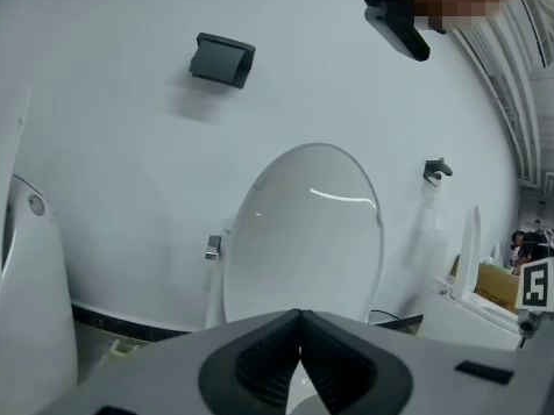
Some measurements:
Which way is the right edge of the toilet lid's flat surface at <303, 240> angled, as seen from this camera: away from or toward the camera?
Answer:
Away
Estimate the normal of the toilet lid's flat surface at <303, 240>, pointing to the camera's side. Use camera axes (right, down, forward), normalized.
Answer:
[0.26, -0.07, -0.96]
